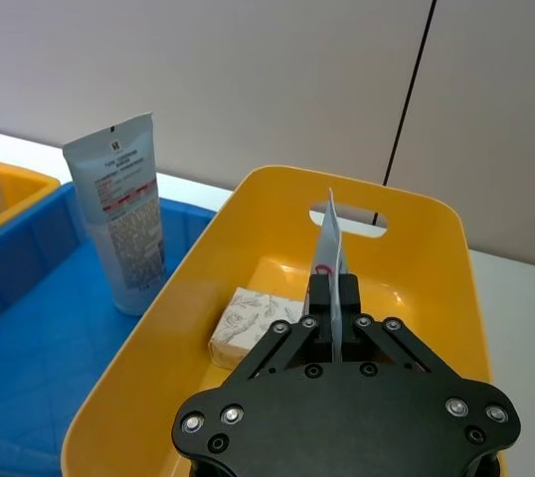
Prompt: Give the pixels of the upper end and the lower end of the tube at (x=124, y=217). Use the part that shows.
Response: (x=102, y=114) and (x=146, y=314)

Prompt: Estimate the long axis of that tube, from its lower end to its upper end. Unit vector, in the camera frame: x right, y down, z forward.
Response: (0.05, -0.77, -0.64)

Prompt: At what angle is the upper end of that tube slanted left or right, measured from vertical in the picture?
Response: 12° left

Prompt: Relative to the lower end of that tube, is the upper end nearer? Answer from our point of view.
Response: yep

